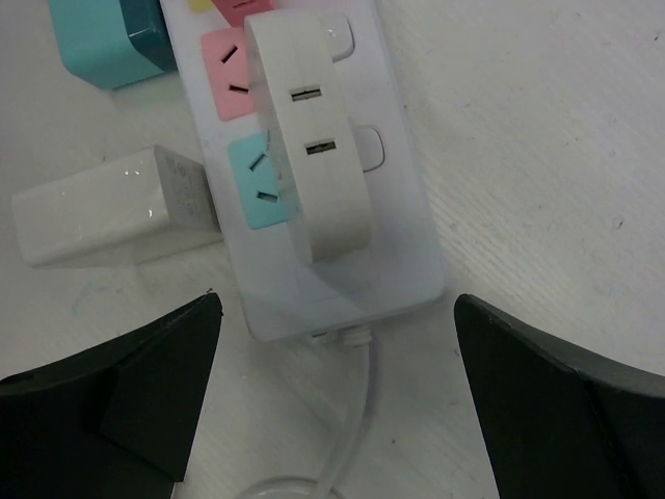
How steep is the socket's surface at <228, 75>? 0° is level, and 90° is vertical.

1°

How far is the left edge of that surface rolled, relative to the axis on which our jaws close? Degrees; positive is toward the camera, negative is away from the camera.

-7

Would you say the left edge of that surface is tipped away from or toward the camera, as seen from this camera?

away

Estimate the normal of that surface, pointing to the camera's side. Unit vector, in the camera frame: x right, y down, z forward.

(-0.14, 0.04, -0.99)

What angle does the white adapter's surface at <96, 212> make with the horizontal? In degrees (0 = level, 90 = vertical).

0°

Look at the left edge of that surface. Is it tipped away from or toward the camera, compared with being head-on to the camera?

away

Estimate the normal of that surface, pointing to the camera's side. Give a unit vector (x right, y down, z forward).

(-0.12, 0.02, -0.99)

